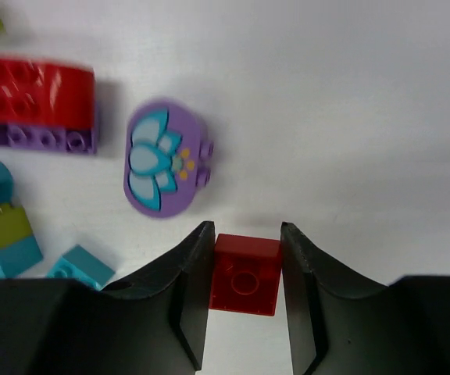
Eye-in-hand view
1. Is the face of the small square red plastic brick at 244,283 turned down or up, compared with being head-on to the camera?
down
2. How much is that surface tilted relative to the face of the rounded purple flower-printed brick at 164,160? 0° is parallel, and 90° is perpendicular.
9°
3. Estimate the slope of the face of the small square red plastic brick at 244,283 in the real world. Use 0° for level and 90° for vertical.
7°
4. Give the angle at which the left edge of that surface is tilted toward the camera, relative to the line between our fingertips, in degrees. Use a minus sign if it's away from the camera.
-5
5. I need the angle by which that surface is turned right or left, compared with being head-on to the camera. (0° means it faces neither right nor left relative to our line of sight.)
8° left
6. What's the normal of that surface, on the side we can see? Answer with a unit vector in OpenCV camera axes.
x=-0.18, y=0.22, z=-0.96
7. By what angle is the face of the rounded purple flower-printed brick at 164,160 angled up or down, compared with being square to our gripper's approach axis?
38° up
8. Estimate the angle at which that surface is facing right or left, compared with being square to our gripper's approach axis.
4° right
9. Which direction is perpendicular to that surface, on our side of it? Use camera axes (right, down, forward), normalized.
x=-0.04, y=0.19, z=-0.98
